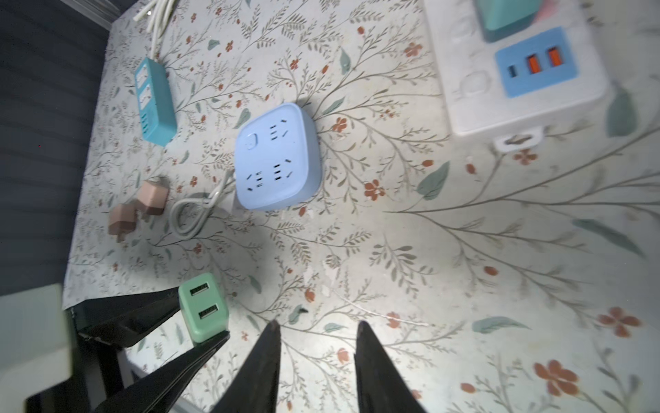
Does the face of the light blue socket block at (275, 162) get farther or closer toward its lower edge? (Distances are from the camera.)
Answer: Closer.
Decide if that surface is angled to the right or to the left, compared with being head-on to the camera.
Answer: Left.
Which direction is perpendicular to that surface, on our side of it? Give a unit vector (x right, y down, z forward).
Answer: (-0.44, -0.12, -0.89)
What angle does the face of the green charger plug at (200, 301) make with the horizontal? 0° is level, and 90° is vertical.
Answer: 59°.
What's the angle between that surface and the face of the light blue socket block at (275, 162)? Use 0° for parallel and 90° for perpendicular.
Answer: 59°.
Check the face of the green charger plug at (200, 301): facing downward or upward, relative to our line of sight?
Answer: Up.
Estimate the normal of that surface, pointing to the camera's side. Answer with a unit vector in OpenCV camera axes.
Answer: (0.37, -0.62, -0.69)
